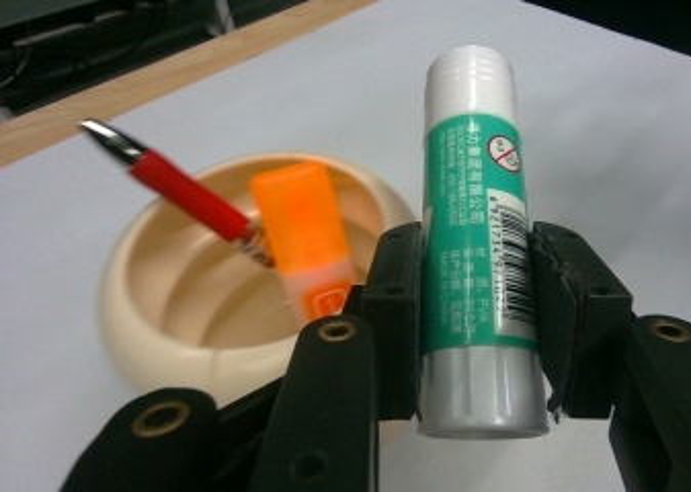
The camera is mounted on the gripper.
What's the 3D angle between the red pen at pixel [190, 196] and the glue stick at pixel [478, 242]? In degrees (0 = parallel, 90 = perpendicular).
78 deg
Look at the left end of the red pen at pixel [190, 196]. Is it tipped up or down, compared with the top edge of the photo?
up
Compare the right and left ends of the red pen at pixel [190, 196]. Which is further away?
right
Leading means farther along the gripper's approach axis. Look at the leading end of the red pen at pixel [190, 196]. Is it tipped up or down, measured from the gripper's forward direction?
down
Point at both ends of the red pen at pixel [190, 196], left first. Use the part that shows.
[83, 121] and [278, 257]
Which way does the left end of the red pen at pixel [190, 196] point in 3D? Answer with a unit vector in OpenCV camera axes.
(-0.67, -0.55, -0.49)
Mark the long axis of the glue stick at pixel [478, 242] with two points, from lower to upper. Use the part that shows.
[489, 437] and [467, 46]
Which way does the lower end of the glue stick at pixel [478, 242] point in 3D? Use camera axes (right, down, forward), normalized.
(-0.09, 0.89, -0.46)
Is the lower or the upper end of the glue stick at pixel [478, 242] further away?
upper
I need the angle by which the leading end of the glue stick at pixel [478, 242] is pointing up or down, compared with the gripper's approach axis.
up by 45 deg
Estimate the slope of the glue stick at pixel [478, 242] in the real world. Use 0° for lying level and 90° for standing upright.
12 deg
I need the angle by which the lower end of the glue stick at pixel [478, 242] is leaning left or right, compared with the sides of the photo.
right by 3 deg
